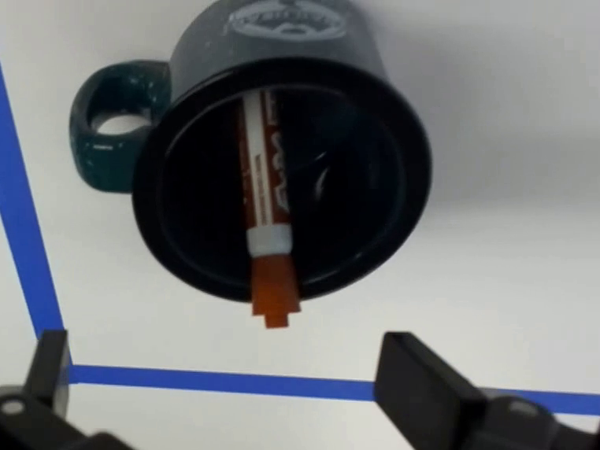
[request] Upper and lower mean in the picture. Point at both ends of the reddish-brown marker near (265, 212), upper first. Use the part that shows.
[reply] (252, 91) and (278, 328)
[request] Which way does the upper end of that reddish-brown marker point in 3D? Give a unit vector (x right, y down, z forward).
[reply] x=-0.12, y=-0.98, z=0.14
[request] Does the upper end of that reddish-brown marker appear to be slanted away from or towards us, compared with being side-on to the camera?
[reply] away
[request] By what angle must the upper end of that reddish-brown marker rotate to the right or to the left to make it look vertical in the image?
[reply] turn it 6 deg right
